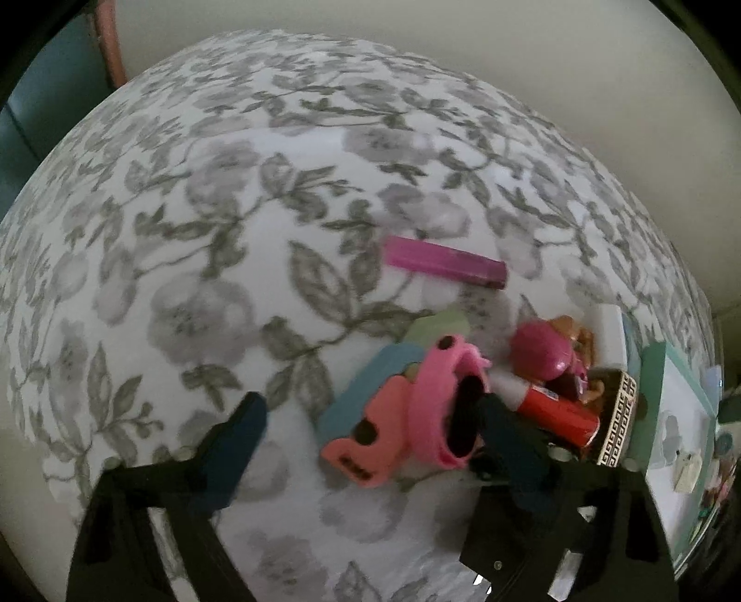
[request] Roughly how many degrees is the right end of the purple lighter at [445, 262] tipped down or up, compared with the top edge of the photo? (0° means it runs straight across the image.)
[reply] 14 degrees down
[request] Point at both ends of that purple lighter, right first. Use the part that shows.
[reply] [507, 279] and [383, 248]
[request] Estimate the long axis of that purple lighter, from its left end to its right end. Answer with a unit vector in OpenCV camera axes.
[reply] x=0.98, y=0.20, z=0.06
